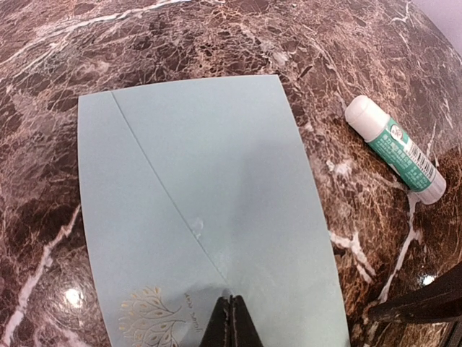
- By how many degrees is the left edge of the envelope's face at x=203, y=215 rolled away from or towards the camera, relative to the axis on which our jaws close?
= Towards by 13 deg.
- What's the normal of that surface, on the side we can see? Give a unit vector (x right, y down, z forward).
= [0.22, -0.29, -0.93]
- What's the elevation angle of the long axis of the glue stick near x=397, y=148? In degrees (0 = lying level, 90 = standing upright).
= 1 deg.
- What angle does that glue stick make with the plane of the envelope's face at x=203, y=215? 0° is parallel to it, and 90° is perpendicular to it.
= 1 deg.
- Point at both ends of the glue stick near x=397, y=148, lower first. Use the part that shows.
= x=438, y=199 and x=351, y=102
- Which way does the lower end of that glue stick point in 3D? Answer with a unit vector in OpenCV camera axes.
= [0.77, 0.64, -0.03]
